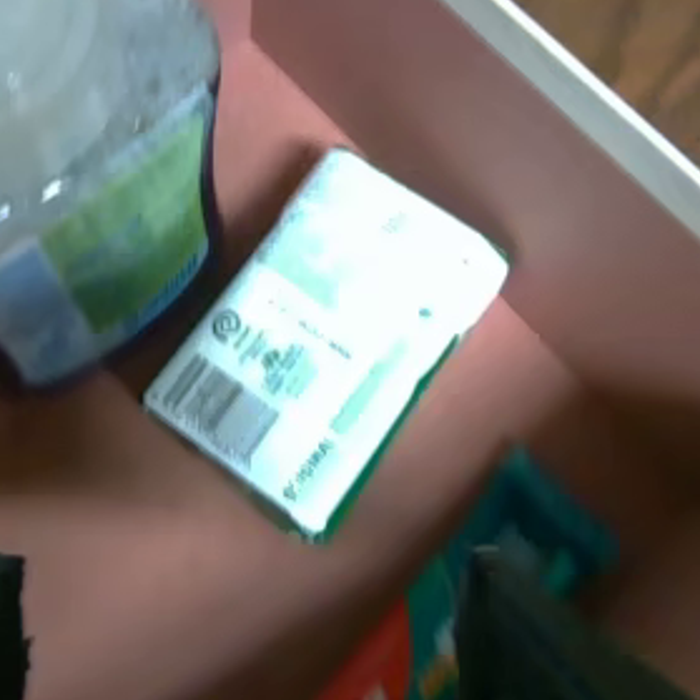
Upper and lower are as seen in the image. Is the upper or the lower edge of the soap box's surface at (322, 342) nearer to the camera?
Lower.
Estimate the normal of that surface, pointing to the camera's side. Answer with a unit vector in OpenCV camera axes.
x=0.13, y=-0.19, z=-0.97
